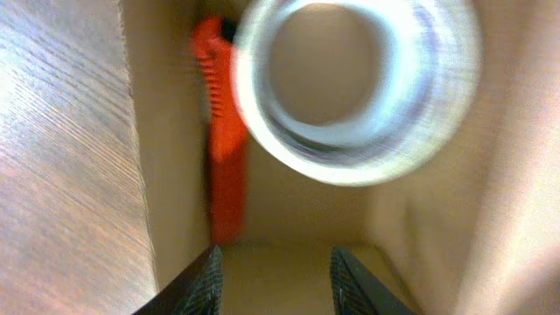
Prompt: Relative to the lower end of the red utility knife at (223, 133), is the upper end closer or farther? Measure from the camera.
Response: closer

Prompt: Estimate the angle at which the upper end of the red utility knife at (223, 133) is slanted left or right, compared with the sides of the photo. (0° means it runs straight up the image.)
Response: left by 5°

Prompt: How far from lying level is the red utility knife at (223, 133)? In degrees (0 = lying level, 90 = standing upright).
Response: 4°

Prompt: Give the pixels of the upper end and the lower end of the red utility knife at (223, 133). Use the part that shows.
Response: (214, 17) and (232, 242)

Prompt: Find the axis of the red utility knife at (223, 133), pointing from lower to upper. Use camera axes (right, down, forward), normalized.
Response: x=-0.01, y=-0.93, z=-0.36

